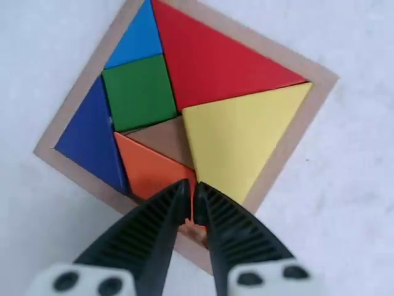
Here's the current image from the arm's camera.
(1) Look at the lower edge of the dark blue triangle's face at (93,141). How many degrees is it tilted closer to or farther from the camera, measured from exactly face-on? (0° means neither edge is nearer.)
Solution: closer by 3 deg
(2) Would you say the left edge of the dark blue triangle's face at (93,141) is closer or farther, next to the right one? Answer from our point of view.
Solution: farther
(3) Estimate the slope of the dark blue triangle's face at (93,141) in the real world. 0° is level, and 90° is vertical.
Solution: 3 deg
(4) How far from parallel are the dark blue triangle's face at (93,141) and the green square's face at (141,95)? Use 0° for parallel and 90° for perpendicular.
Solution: 2 deg
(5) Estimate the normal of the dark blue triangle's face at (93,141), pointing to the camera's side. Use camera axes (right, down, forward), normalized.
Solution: (-0.16, -0.02, -0.99)
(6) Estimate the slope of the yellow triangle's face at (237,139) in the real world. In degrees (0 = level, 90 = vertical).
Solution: 2 deg
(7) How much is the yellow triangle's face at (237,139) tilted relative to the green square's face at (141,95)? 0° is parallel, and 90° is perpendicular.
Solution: 3 deg
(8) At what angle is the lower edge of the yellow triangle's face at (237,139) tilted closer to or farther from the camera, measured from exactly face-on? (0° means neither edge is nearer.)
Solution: closer by 4 deg
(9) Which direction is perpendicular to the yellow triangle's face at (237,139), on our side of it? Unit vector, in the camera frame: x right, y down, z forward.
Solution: (-0.07, -0.04, -1.00)
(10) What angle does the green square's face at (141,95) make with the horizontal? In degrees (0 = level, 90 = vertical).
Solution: 1 deg
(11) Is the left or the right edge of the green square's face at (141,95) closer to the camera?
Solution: right
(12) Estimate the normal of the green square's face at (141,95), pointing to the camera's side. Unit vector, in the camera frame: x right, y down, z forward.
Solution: (-0.12, -0.04, -0.99)
